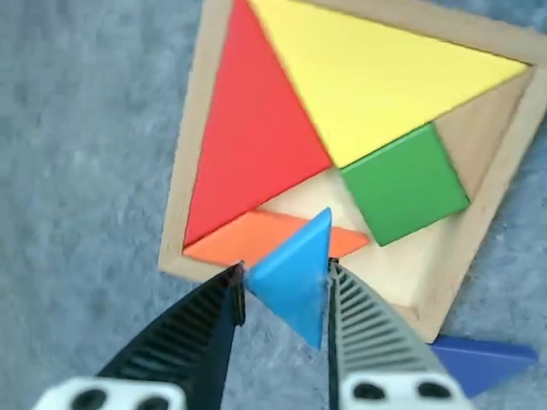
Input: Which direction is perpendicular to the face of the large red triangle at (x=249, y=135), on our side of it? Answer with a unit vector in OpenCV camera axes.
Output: [-0.13, 0.36, -0.93]
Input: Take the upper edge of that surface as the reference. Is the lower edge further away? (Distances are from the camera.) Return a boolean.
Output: True
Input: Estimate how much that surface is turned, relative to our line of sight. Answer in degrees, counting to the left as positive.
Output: 11
